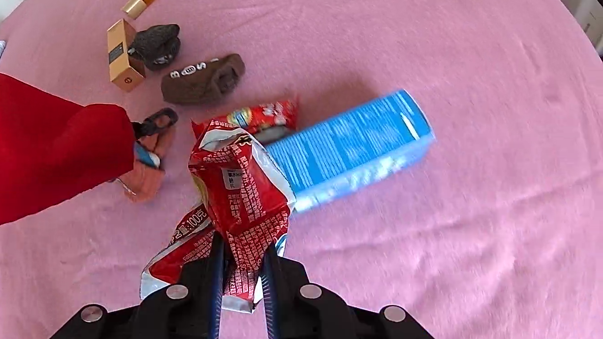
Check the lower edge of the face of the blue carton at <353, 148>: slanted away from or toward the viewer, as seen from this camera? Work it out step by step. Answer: Normal (right, down, forward): (-0.13, -0.32, -0.94)
Result: toward
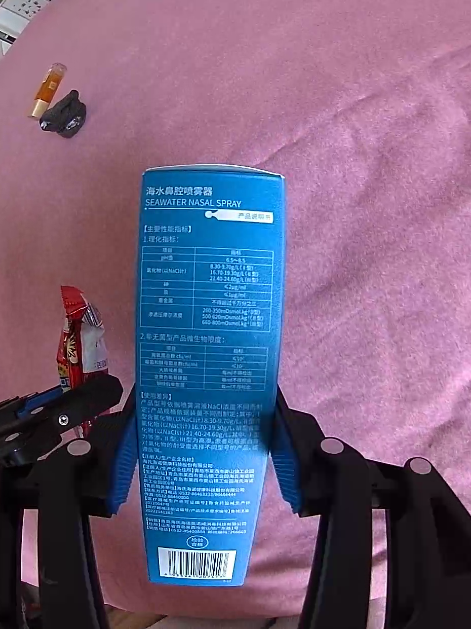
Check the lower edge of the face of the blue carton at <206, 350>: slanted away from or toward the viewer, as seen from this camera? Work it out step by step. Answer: Normal (right, down, forward): (0.03, 0.08, -1.00)
Result: away
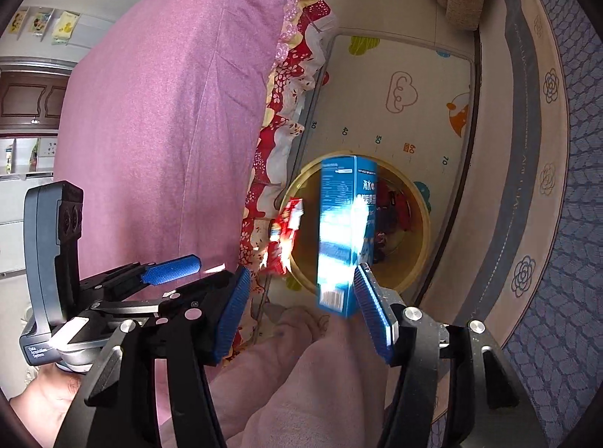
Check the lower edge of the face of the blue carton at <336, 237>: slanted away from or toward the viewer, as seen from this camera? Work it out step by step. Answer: Normal (right, down, forward): (-0.62, 0.10, -0.78)
Result: away
